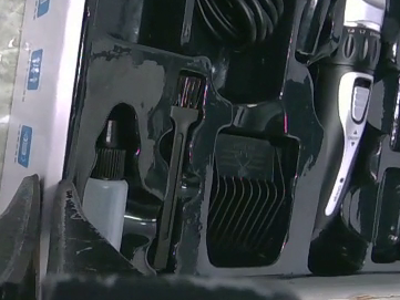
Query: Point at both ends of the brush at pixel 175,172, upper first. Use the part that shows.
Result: 191,75 and 158,270
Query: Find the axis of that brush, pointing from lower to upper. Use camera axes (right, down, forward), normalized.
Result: [0.16, -0.99, 0.03]
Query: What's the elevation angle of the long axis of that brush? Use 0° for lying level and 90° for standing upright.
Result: 2 degrees.
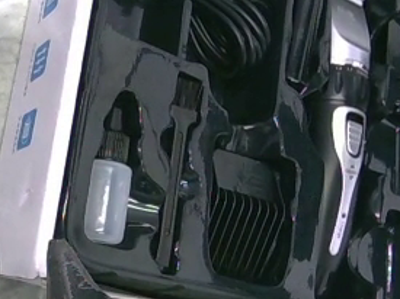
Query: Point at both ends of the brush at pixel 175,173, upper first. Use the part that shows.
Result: 189,75 and 161,270
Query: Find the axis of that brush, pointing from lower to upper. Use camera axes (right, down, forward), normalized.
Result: [0.12, -0.95, 0.28]
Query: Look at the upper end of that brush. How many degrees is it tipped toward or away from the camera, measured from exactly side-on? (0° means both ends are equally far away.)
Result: Away by 14 degrees.
